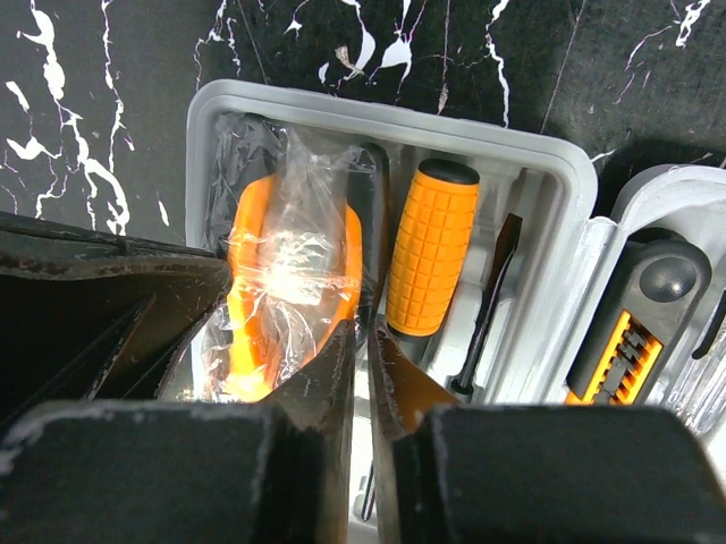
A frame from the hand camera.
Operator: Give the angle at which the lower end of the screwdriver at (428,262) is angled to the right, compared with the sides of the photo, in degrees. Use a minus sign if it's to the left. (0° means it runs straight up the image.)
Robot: -14
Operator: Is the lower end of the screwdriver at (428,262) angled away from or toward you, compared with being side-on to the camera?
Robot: away
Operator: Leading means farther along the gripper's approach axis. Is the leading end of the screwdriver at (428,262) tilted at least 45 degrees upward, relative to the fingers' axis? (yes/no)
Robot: yes
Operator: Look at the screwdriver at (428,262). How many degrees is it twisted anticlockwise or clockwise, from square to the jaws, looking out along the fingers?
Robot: 11 degrees clockwise
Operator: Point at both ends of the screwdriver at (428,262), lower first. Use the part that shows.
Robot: (403,360) and (453,161)
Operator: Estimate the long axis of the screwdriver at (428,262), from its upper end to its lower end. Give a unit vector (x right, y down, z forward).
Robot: [-0.17, 0.90, 0.41]
